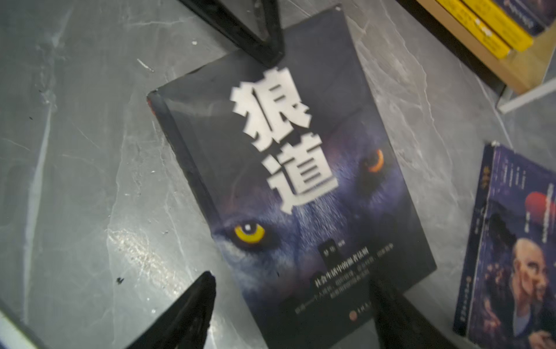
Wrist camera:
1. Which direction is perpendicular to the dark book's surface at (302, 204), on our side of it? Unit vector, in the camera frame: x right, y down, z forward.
(0.13, 0.03, -0.99)
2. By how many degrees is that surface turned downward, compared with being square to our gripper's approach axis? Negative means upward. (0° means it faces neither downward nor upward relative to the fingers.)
-27
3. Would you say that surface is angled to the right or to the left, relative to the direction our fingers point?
right
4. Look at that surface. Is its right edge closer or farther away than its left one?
farther away
